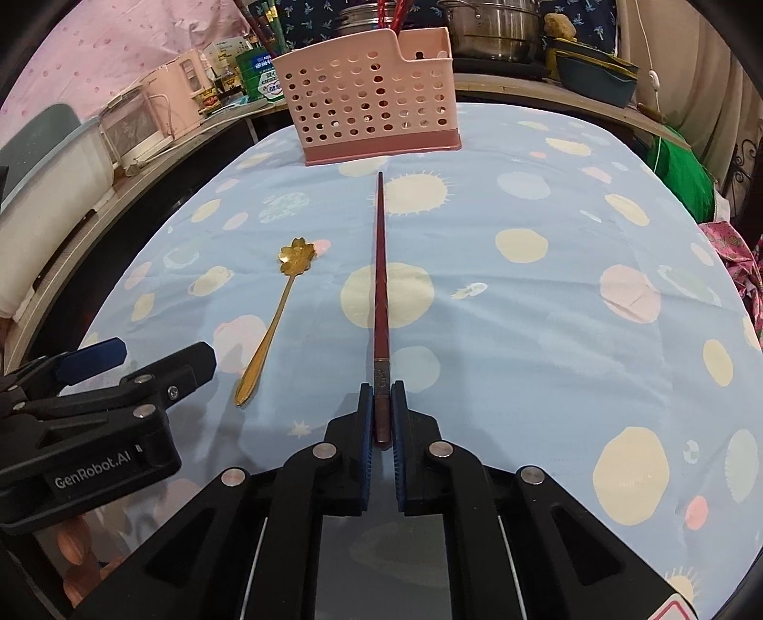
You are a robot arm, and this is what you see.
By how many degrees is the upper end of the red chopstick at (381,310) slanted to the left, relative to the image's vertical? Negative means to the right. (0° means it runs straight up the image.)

1

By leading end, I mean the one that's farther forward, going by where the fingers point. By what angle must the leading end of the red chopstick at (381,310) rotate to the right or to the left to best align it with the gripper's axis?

turn it to the right by 1 deg

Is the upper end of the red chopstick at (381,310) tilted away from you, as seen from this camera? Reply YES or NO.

YES

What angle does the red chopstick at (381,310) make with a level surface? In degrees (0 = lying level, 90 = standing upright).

2 deg

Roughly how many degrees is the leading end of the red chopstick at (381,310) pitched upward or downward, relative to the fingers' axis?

upward by 36 deg

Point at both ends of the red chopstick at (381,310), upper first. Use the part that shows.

(380,171) and (383,449)

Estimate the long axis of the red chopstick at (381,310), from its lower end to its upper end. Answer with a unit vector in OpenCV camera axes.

[-0.01, -0.76, 0.65]

